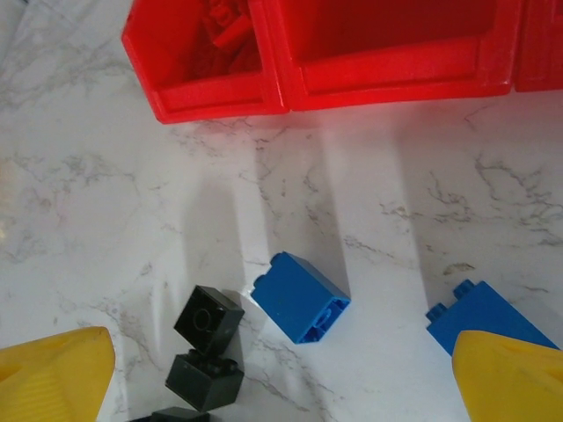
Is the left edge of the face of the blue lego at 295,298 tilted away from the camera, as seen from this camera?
yep
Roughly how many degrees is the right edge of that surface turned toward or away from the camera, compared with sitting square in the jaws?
26 degrees toward
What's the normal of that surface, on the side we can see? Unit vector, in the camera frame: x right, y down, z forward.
[-0.45, -0.30, -0.84]
